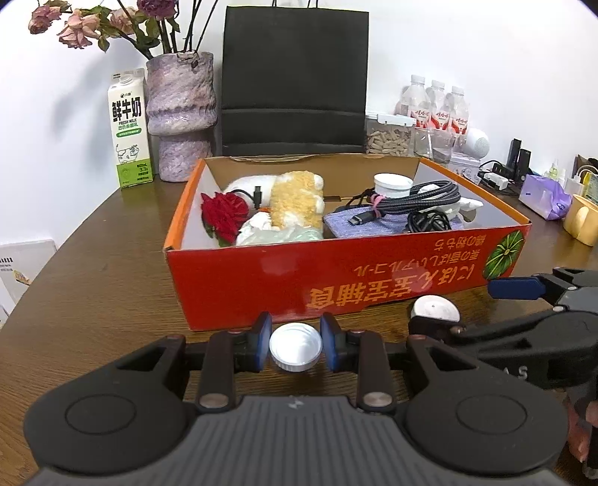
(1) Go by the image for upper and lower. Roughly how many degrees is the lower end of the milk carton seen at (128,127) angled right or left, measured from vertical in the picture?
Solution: right by 5°
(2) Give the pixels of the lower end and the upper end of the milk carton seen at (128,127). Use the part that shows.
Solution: (136,184) and (125,71)
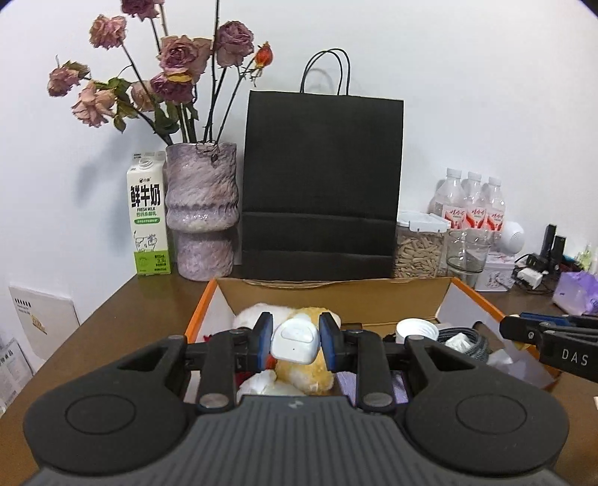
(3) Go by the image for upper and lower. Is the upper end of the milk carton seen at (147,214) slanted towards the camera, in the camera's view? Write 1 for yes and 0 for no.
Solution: 1
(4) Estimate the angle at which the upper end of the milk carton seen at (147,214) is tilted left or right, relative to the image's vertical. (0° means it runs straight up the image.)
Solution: left by 4°
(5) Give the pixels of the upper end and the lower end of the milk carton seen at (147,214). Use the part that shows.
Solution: (145,152) and (153,275)
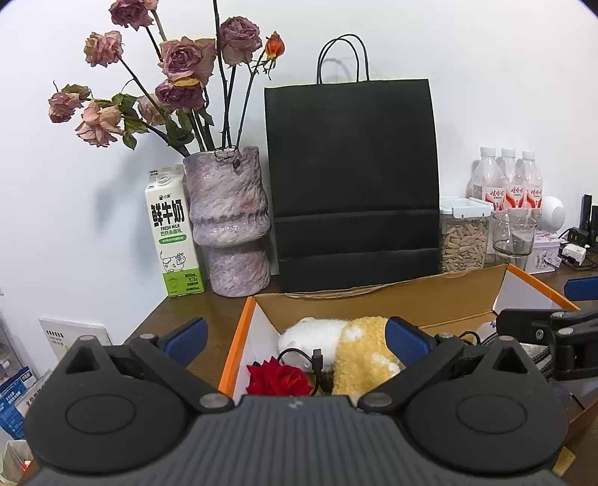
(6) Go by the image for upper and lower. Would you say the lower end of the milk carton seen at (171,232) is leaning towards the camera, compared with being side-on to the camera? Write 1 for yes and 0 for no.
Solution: 0
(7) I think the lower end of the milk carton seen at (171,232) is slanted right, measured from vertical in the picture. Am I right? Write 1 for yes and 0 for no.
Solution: 1
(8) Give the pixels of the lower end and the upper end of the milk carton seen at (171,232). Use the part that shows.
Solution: (186,295) and (161,167)
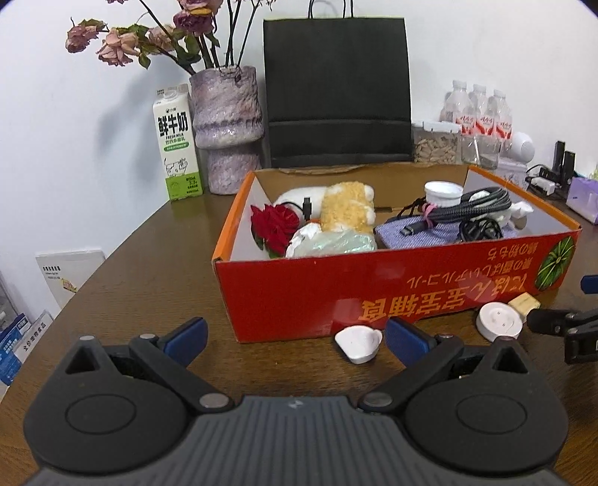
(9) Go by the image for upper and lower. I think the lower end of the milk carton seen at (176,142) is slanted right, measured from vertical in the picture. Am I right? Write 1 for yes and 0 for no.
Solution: 1
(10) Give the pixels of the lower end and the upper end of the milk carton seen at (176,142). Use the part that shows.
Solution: (187,197) and (168,86)
